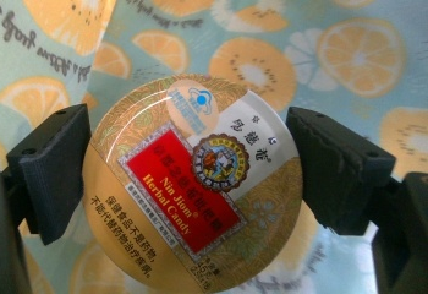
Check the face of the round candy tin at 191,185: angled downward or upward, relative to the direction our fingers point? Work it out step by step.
Normal (right, down, forward): [0.14, 0.03, -0.99]
Fingers: [-0.16, -0.30, 0.94]
Result: Up

